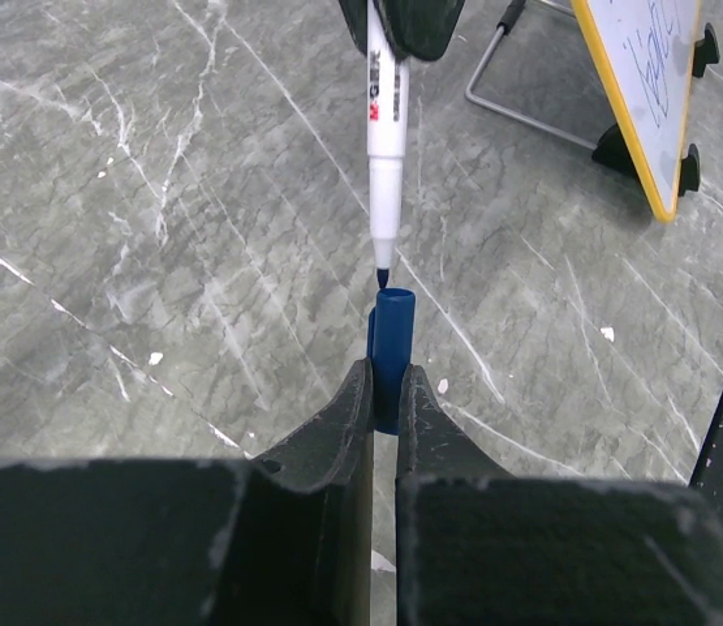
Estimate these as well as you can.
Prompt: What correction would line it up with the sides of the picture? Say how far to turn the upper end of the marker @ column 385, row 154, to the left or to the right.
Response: 0°.

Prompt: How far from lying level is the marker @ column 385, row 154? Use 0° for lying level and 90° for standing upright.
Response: 50°.

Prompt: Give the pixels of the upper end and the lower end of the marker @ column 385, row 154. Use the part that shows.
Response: column 386, row 1 and column 384, row 287

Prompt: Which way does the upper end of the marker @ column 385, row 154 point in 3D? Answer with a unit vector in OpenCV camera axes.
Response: (-0.01, -0.92, -0.38)

